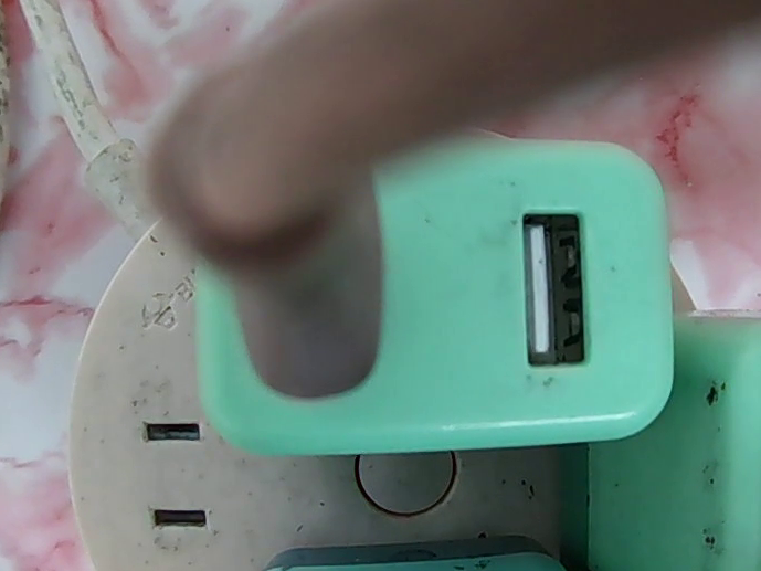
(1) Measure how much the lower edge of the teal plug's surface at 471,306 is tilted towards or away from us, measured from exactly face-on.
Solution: towards us by 1°
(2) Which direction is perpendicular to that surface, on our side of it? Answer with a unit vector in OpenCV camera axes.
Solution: (0.02, -0.04, -1.00)
